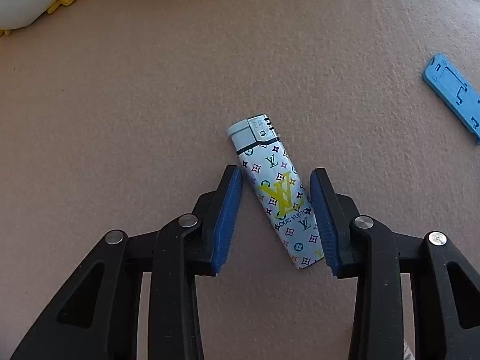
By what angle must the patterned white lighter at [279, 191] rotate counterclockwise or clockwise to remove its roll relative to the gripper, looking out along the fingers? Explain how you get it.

Ends: upper [247, 118]; lower [314, 263]
Axis, lower to upper (right, down, forward): [-0.39, -0.92, 0.02]
Fingers: [0.12, -0.53, 0.84]
Result: Turn it clockwise by 28 degrees.

